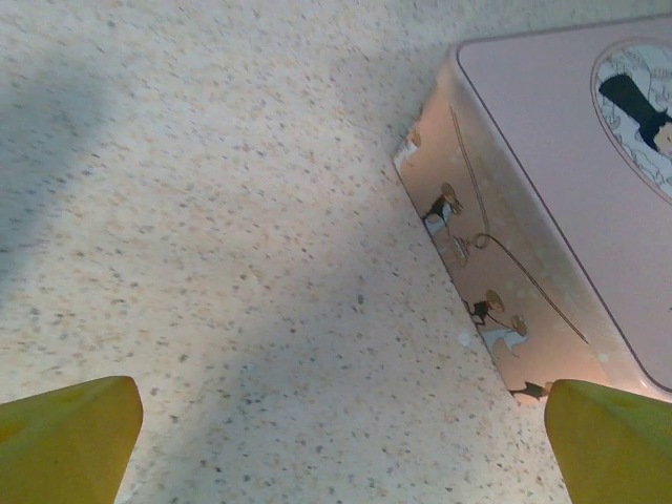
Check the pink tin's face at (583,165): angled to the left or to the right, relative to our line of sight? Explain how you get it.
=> Normal (right, down, forward): x=0.22, y=-0.37, z=-0.90
Result: right
